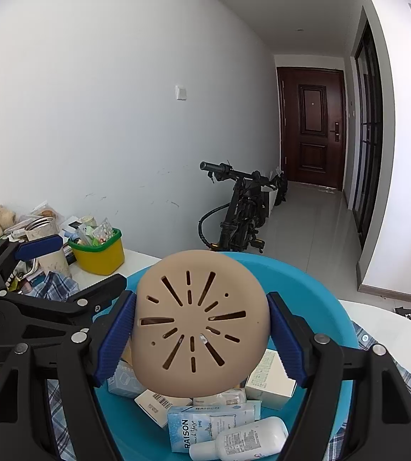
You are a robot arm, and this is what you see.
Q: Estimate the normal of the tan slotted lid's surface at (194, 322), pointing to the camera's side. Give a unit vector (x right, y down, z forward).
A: [-0.11, -0.57, -0.81]
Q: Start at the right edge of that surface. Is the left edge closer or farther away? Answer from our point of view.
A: Farther away
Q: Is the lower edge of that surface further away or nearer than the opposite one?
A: Nearer
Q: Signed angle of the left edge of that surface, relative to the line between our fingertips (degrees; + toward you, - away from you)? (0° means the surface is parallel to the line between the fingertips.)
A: -8
